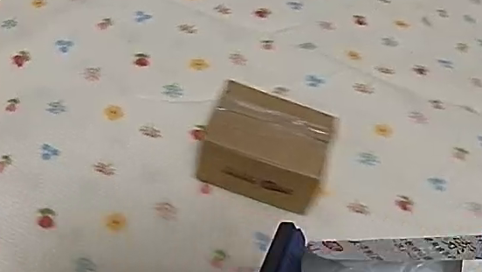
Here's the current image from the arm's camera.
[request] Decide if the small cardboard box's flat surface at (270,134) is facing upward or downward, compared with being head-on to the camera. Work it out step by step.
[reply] Normal (right, down, forward): (0.15, -0.61, -0.78)
Result: up
